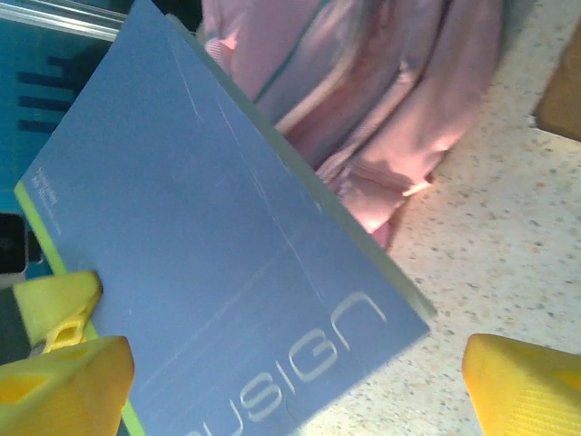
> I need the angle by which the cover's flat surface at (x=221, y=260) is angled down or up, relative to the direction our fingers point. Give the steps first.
Normal (right, down, forward): x=-0.45, y=-0.05, z=-0.89
Fingers: x=0.01, y=-0.43, z=0.90
Result: up by 29°
